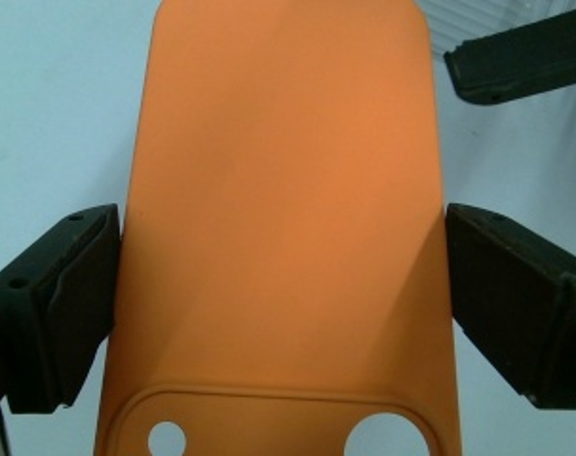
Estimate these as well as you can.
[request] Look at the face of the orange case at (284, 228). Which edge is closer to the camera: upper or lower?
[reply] The lower edge
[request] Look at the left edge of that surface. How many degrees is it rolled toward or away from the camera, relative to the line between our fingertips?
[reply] 0°
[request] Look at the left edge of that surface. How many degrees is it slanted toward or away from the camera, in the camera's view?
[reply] 4° toward the camera
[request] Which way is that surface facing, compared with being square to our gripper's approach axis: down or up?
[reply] Up
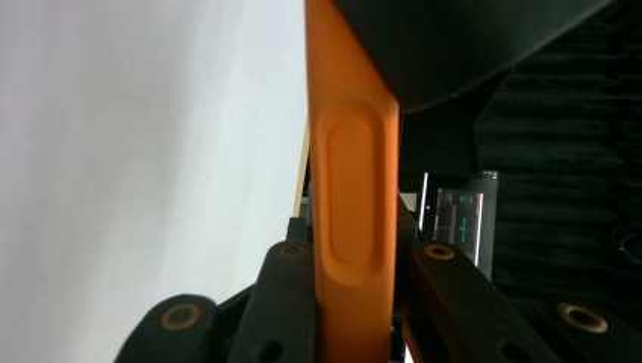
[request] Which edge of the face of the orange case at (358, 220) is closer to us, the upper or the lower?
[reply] The upper edge
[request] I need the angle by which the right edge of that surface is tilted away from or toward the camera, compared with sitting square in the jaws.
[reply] 1° toward the camera
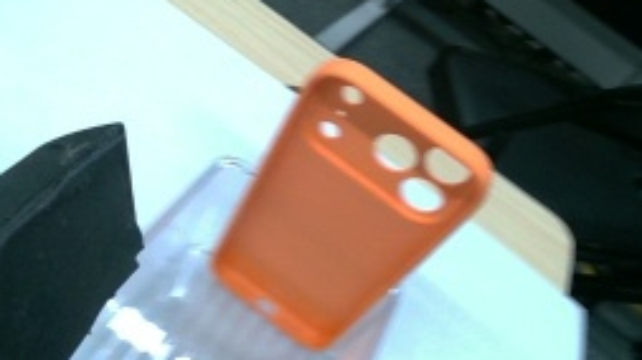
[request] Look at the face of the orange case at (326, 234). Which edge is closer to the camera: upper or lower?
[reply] The upper edge
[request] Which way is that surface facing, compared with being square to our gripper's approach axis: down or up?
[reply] Down
